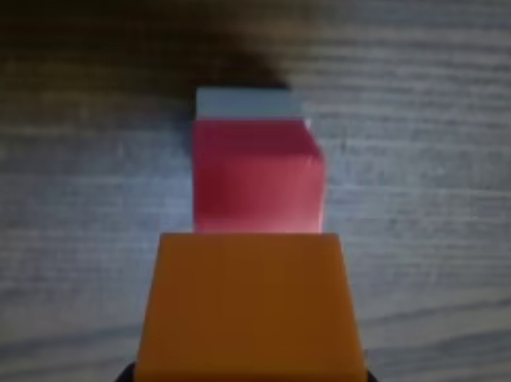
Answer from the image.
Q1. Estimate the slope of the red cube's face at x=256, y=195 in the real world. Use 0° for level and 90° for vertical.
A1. 5°.

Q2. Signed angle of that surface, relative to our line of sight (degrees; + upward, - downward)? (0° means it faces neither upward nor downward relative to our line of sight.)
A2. -21

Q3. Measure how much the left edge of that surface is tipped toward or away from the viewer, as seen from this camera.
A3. 2° toward the viewer.

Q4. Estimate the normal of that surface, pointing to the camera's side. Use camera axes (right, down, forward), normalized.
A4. (0.02, 0.35, -0.94)

